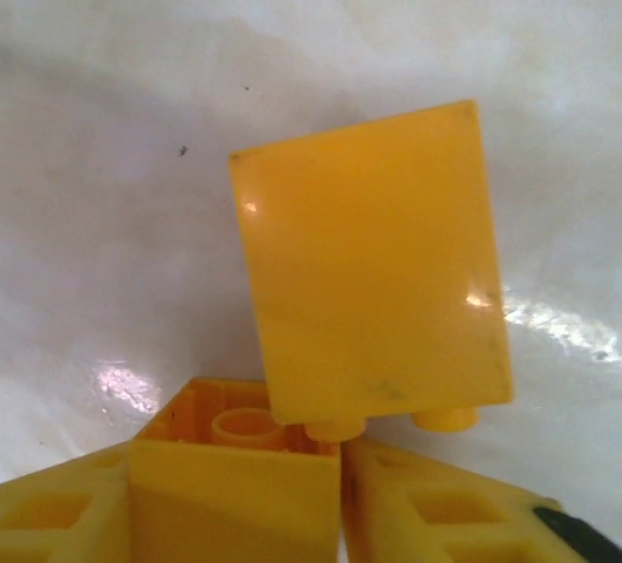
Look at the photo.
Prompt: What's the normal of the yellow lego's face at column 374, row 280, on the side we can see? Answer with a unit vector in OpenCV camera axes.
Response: (-0.08, 0.09, -0.99)

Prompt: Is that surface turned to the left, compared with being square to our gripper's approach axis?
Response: Yes

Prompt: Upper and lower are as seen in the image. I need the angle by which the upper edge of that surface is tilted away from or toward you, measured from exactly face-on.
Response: 5 degrees toward

